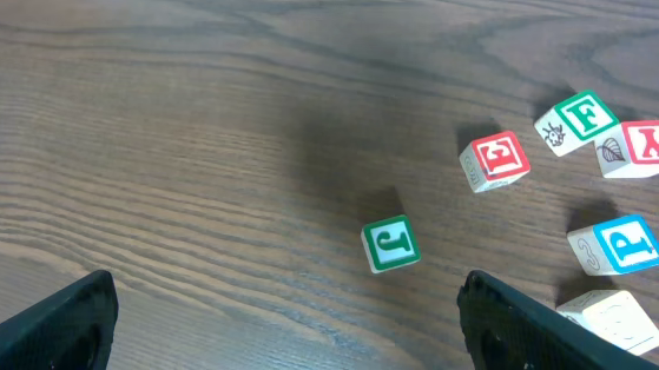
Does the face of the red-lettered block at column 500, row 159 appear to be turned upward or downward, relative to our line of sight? Up
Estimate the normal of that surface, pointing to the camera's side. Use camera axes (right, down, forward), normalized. (-0.05, -0.26, -0.96)
